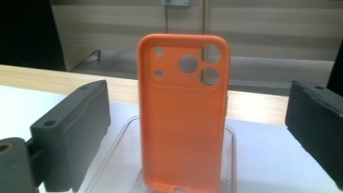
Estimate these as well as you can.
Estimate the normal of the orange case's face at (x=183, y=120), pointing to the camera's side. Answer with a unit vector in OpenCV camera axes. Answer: (-0.20, 0.34, -0.92)
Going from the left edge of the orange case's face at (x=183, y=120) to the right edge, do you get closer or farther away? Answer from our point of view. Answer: closer
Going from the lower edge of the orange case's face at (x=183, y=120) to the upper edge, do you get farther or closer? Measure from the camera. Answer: closer
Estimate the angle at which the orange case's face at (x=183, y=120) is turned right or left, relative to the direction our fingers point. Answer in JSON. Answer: {"direction": "left", "degrees": 10}
